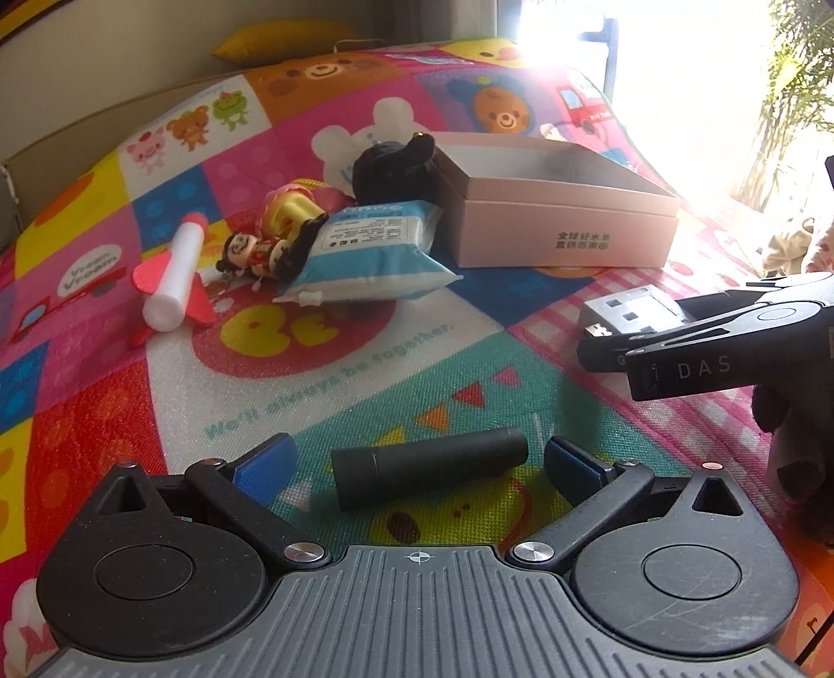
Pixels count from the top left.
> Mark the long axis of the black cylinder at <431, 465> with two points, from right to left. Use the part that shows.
<527, 443> and <334, 481>
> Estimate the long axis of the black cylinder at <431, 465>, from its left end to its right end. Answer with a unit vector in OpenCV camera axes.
[0.93, -0.06, 0.36]
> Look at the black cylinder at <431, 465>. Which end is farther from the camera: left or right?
The right end
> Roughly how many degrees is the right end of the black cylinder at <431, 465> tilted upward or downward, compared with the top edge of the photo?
Upward by 11°
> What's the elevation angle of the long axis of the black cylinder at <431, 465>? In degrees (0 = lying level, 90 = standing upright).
9°
